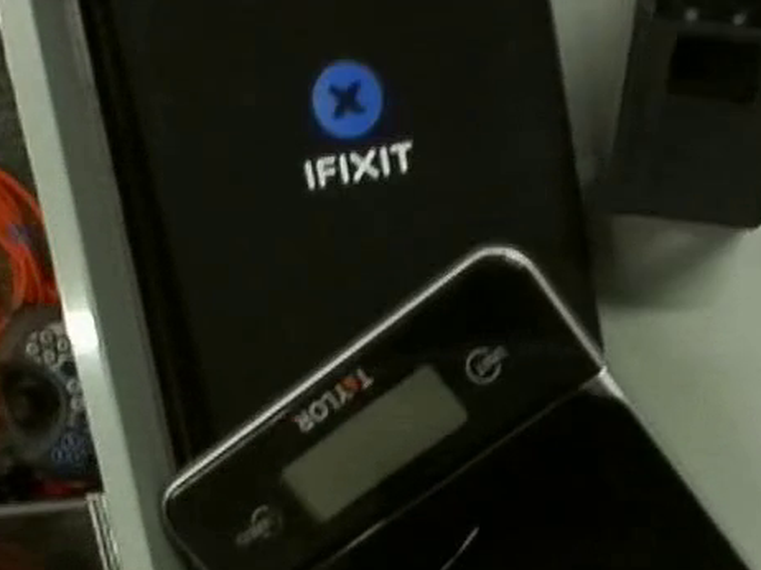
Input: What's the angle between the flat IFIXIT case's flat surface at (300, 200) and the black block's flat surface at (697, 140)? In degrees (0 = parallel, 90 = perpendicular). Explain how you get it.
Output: Normal (right, down, forward): (-0.19, 0.04, -0.98)
Other normal: (-0.22, 0.06, -0.97)
Result: 2 degrees
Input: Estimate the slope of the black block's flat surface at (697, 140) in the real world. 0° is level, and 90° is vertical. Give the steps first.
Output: Normal (right, down, forward): (-0.22, 0.06, -0.97)
Up: (-0.16, 0.12, -0.98)
Result: 5 degrees
